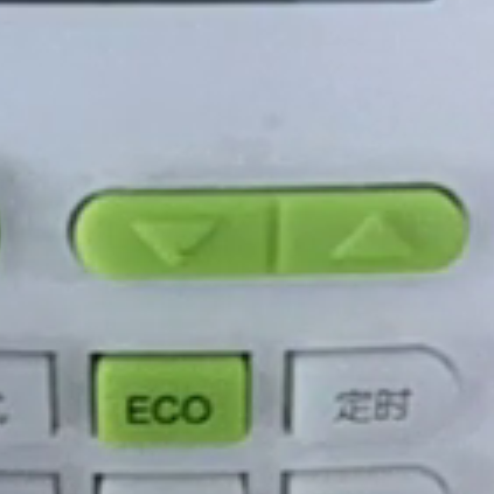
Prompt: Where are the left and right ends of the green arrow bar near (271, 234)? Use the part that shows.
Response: (75, 235) and (467, 227)

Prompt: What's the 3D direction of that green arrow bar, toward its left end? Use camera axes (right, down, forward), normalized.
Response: (-0.99, 0.02, -0.13)

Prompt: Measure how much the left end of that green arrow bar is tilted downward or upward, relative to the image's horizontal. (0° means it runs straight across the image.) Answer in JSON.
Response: {"direction": "down", "degrees": 1}

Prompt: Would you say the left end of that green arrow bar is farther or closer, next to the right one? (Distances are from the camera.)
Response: Closer

